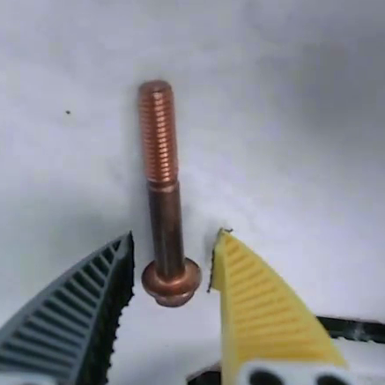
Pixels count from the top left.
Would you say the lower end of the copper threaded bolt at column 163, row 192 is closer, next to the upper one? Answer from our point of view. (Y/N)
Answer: N
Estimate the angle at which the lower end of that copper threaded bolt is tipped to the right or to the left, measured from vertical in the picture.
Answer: to the right by 5°
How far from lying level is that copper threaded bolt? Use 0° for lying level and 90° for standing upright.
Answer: 5°
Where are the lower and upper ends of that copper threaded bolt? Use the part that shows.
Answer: column 173, row 306 and column 153, row 80
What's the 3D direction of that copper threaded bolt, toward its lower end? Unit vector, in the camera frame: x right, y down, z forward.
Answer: (0.04, 0.84, 0.54)
